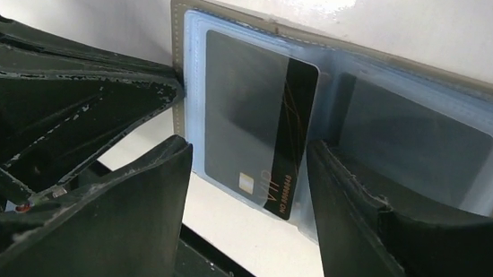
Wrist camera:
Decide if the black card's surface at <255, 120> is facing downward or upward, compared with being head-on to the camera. down
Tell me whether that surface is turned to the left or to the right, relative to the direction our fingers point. left
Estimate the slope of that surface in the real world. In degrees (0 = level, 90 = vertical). 0°
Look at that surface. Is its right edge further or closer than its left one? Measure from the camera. closer
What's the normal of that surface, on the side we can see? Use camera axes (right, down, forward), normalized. [-0.54, 0.50, -0.68]
